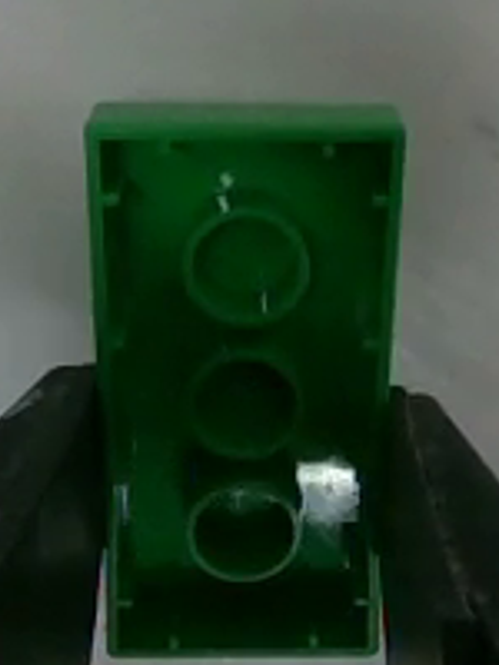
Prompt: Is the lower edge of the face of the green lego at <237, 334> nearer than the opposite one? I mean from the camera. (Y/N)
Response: N

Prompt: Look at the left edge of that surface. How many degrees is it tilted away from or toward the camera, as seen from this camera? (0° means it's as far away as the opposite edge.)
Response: 1° toward

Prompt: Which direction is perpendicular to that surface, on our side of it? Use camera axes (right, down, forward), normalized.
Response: [0.03, 0.35, -0.94]

